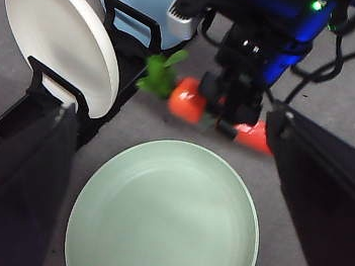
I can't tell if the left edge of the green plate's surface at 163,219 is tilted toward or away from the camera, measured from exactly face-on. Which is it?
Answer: Away.
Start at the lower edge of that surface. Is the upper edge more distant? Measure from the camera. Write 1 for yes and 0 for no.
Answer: 1
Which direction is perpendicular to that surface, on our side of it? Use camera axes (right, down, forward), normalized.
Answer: (-0.13, -0.48, -0.87)
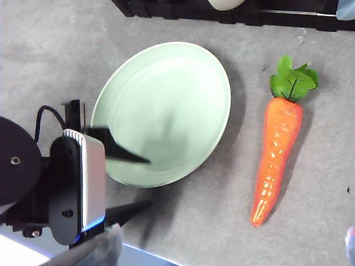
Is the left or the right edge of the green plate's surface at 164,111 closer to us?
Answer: Right.
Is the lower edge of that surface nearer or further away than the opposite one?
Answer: Nearer.
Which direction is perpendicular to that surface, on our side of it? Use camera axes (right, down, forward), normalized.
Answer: (-0.49, -0.37, -0.79)
